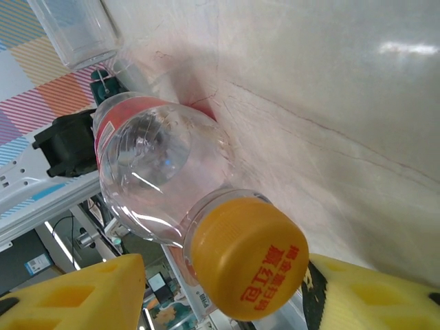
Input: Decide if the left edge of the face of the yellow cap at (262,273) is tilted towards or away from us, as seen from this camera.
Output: Towards
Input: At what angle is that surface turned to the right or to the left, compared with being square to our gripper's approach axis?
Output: Right by 20°
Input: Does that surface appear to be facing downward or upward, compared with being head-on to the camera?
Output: Down
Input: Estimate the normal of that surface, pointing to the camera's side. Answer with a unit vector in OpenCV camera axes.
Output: (0.34, 0.26, -0.90)
